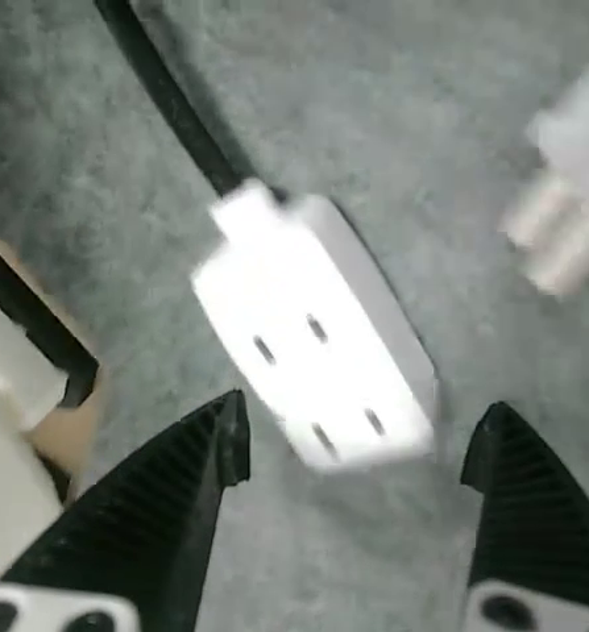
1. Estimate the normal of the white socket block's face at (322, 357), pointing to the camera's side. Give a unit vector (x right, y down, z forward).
x=-0.37, y=0.49, z=-0.79
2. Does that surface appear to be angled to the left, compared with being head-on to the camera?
yes
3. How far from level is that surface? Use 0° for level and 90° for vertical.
4 degrees
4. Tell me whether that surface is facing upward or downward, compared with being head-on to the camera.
down
